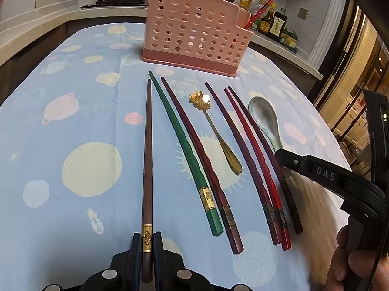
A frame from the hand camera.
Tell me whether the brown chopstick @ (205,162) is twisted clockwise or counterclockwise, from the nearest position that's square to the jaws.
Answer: CCW
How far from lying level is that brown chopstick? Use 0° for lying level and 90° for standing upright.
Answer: 0°
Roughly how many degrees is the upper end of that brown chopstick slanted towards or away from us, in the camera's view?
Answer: 38° away
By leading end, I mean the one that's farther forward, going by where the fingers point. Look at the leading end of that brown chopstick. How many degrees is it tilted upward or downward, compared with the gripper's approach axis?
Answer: 47° up
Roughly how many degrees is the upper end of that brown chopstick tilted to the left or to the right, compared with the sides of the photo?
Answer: 24° left
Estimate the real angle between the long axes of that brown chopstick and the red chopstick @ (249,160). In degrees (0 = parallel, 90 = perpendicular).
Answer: 6°
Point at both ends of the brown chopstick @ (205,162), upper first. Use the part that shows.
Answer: (161,77) and (238,253)
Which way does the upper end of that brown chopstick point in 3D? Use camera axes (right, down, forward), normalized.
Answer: [-0.33, -0.75, 0.57]
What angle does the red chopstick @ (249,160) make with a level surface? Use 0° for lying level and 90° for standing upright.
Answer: 0°
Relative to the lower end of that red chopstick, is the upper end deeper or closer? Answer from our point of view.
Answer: deeper
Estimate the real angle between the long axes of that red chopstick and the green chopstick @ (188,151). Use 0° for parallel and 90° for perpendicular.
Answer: 6°
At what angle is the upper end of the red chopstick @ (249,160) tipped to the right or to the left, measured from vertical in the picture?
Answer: 24° left
